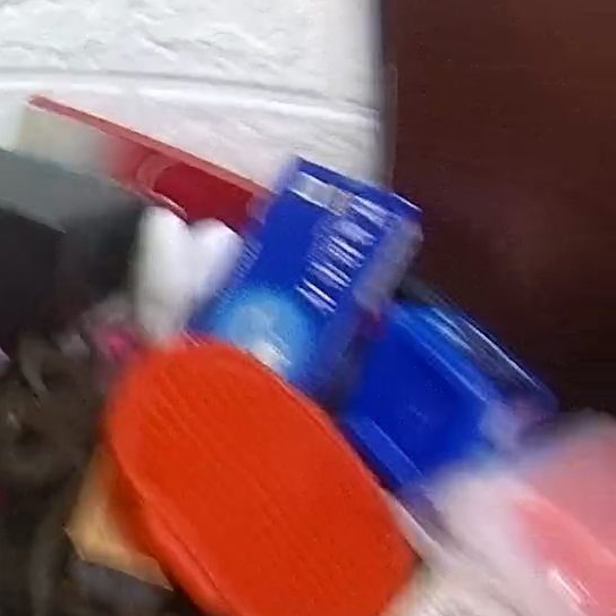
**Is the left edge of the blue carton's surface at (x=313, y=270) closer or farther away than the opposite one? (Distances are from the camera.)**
Farther away

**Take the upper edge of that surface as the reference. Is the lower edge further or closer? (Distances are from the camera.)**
Closer

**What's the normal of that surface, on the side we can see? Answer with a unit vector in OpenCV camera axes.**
x=-0.20, y=-0.49, z=-0.85

